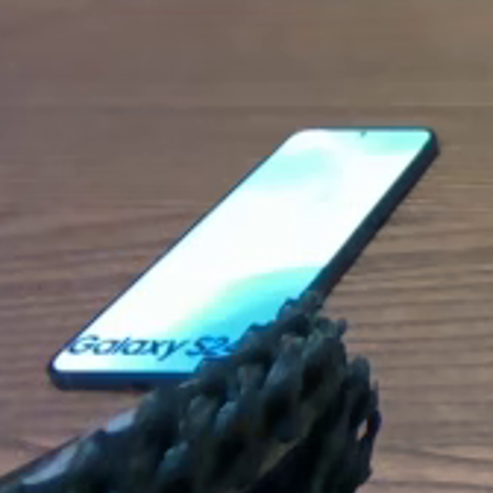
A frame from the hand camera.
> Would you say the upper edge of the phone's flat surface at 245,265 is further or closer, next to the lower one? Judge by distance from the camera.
further
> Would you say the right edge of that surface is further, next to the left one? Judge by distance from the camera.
no
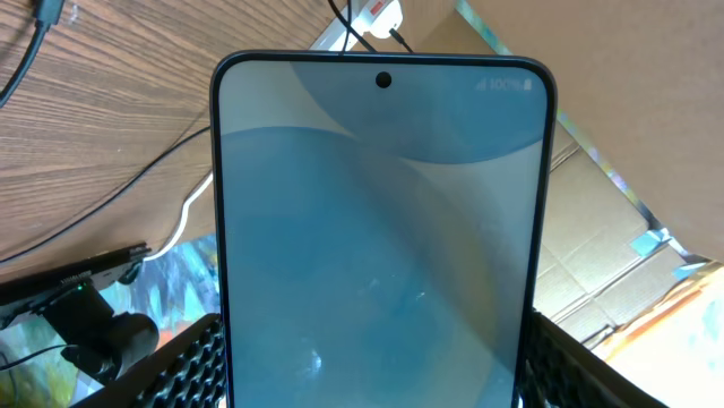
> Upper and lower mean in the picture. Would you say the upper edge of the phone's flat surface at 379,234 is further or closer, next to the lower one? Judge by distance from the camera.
closer
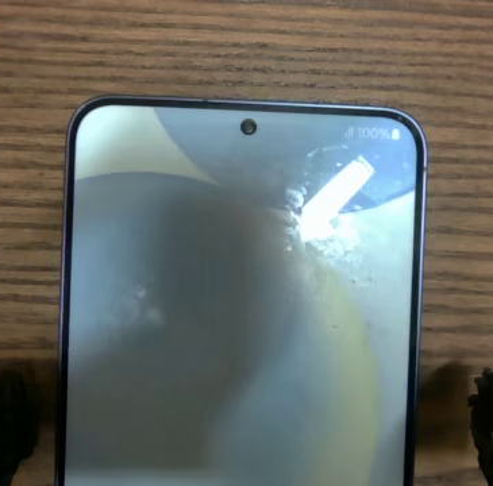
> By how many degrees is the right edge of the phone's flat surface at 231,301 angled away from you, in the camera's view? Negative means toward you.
1
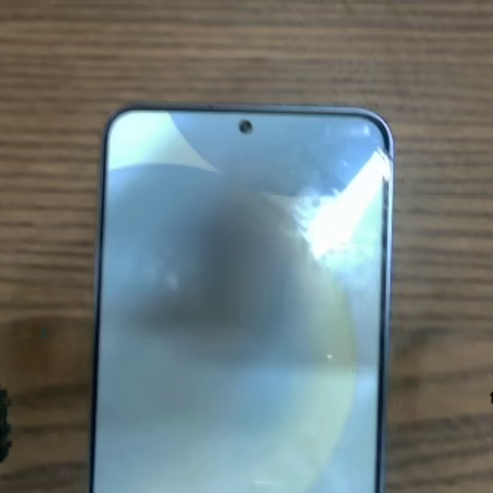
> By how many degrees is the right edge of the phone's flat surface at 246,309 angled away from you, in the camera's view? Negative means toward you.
-1
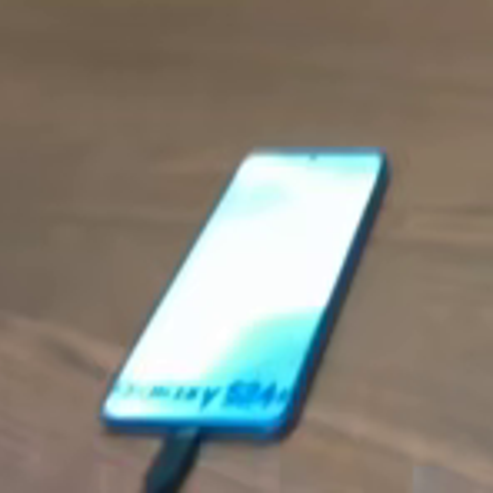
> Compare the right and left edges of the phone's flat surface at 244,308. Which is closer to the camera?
right
